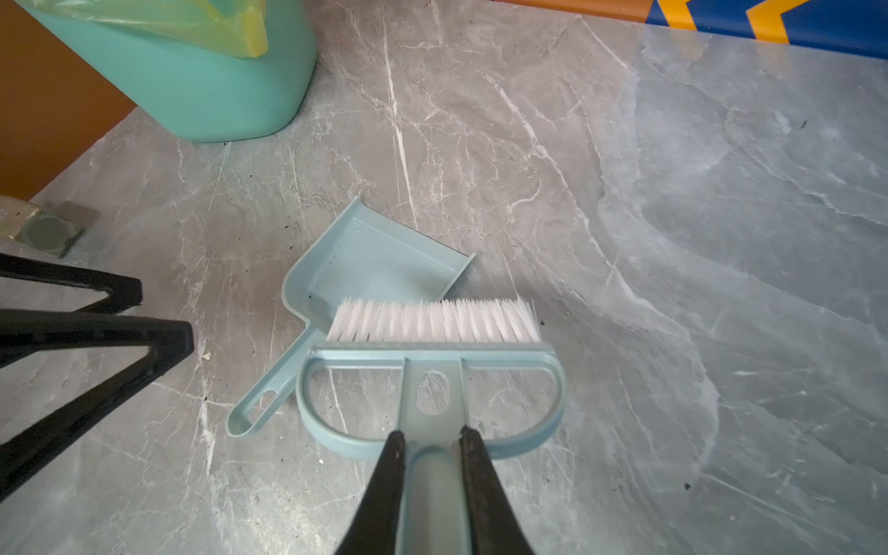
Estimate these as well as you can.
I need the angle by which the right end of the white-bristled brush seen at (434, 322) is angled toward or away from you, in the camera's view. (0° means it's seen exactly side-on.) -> Away by 2°
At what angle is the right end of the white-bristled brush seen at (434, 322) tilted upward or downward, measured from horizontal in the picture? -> Up by 1°
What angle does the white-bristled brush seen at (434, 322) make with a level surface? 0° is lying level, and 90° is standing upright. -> 11°
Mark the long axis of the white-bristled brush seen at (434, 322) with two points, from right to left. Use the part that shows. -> (540, 321) and (327, 323)
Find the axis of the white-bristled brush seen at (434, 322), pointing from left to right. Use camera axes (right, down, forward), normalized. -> [1.00, -0.01, 0.06]
